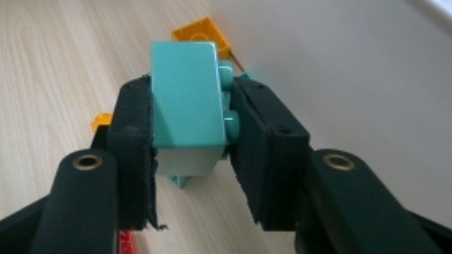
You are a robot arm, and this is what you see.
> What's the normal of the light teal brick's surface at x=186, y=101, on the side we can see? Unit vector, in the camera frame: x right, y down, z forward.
(0.17, -0.32, -0.93)
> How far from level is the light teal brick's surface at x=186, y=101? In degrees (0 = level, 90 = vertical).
6 degrees.
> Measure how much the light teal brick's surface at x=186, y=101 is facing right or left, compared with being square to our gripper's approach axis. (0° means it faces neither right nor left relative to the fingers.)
Left by 1 degree.
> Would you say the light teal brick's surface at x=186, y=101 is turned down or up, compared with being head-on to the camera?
Up.
